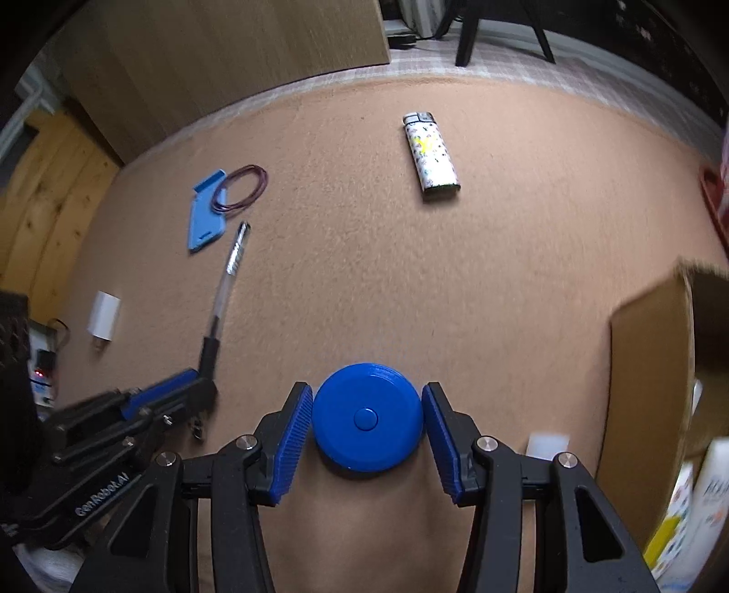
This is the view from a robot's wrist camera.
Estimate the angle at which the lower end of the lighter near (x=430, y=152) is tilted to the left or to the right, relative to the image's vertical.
right by 17°
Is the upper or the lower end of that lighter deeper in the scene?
upper
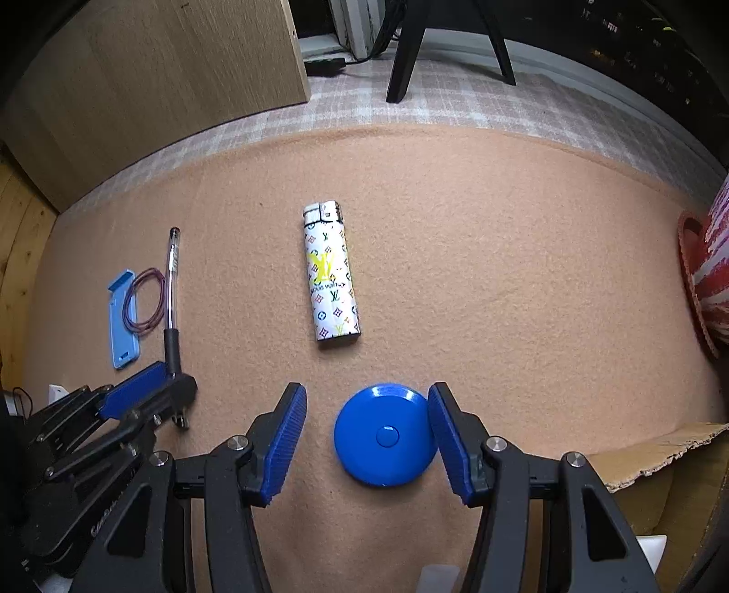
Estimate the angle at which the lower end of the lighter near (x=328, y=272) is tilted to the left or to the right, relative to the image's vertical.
right by 8°
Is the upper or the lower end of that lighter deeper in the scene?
upper
